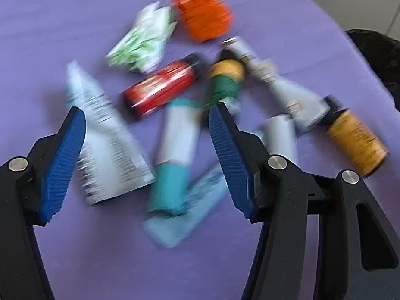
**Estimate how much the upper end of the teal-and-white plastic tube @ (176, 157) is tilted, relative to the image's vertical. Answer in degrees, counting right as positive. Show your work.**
Ends: upper (188, 99); lower (163, 214)
Result: 12

